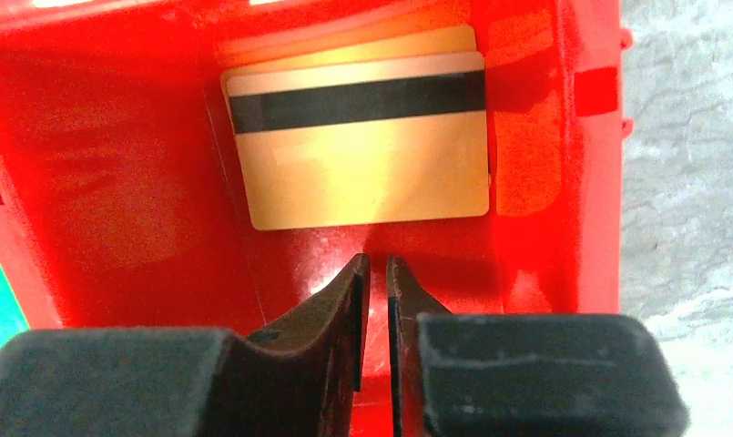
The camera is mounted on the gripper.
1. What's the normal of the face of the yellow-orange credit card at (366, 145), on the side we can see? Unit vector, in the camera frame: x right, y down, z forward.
(-0.13, 0.29, -0.95)
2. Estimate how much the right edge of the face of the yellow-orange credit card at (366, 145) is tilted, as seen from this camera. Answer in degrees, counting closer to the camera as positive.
7
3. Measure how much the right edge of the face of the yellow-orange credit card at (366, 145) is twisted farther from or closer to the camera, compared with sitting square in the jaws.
Closer to the camera by 3 degrees.
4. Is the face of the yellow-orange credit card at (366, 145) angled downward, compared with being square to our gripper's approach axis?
No.
